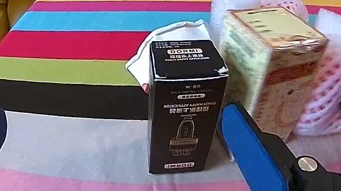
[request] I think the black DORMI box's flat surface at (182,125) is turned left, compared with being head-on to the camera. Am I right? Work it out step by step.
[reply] Normal (right, down, forward): x=0.16, y=0.63, z=-0.76
Result: No.
